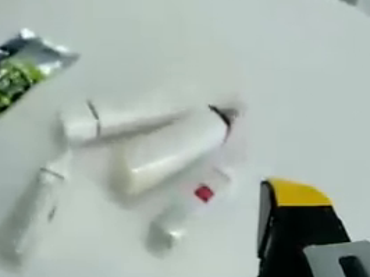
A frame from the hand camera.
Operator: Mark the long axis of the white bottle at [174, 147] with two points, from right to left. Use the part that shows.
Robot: [233, 108] and [113, 182]
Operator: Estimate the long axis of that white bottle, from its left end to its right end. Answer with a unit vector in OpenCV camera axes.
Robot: (0.71, -0.44, 0.54)
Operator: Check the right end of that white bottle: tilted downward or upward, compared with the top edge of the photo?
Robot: Upward.
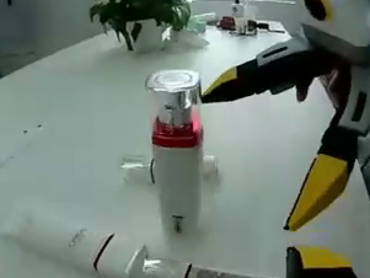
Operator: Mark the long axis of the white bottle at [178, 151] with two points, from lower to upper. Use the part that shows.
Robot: [177, 233] and [176, 70]
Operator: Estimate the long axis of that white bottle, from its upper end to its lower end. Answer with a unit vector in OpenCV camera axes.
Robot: (0.00, 0.89, 0.46)
